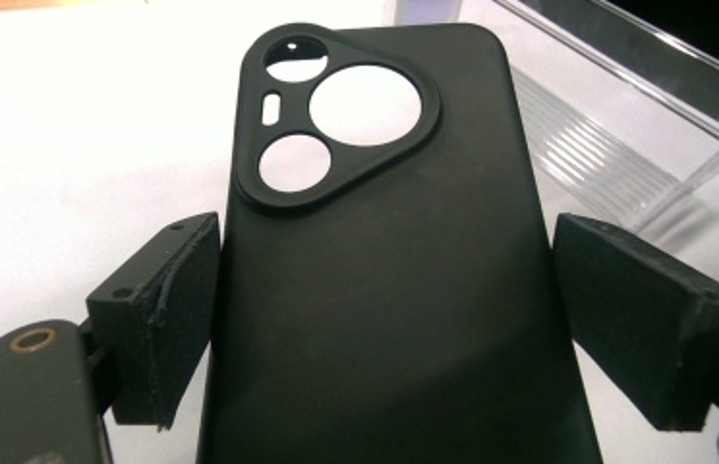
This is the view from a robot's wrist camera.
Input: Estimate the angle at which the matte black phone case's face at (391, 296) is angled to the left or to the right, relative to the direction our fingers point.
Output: 5° left
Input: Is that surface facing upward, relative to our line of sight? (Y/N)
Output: Y
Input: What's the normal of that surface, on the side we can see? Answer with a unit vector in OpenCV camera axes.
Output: x=-0.03, y=-0.37, z=-0.93
